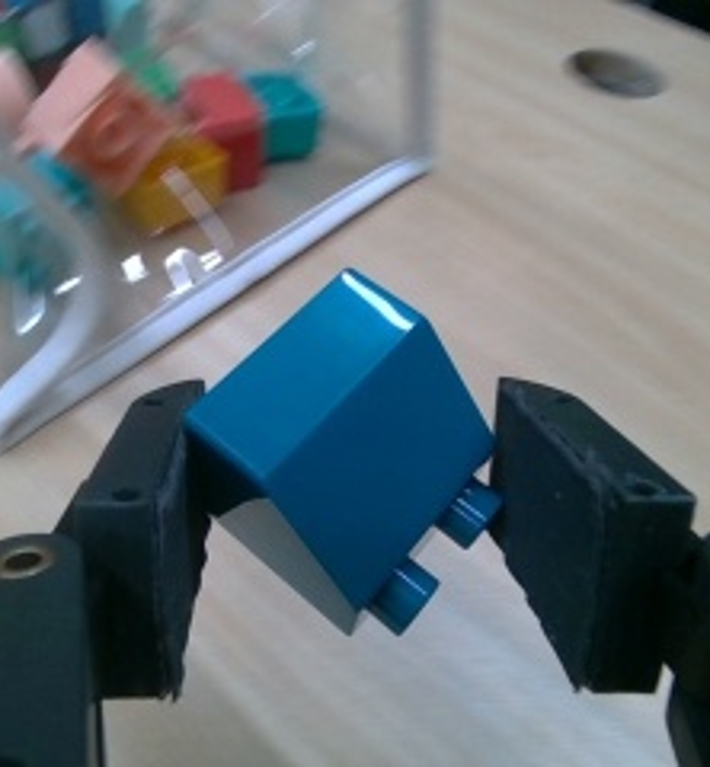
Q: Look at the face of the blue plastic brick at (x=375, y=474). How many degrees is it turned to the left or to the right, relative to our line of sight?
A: To the right by 36 degrees
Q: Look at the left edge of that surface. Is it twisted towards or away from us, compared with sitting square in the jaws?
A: Towards us
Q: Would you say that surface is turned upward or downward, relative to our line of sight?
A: Downward
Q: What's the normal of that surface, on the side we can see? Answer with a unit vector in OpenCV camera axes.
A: [0.55, 0.12, -0.83]
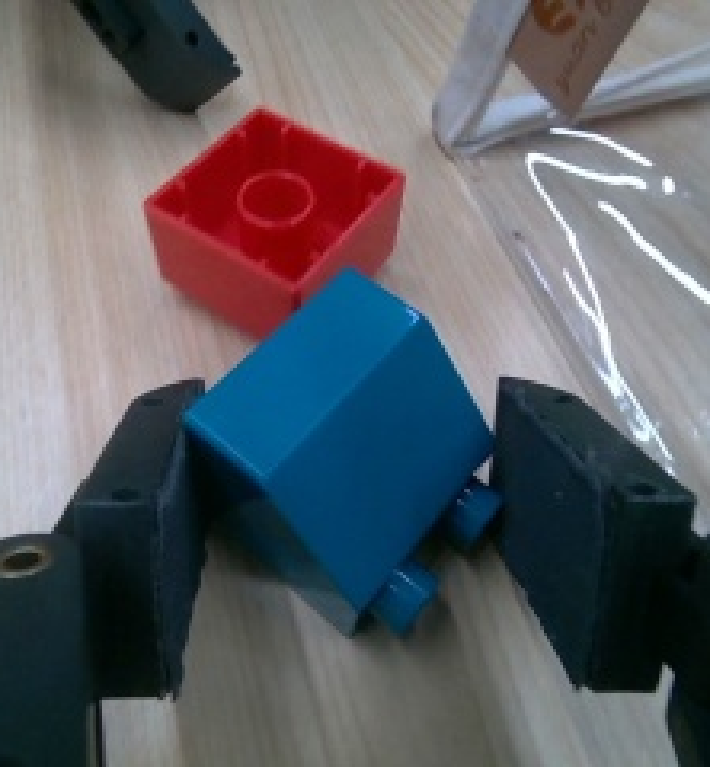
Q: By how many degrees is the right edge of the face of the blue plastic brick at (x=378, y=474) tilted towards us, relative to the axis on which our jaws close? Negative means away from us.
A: -34
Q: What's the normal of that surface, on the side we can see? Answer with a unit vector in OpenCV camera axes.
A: [0.63, 0.02, -0.77]
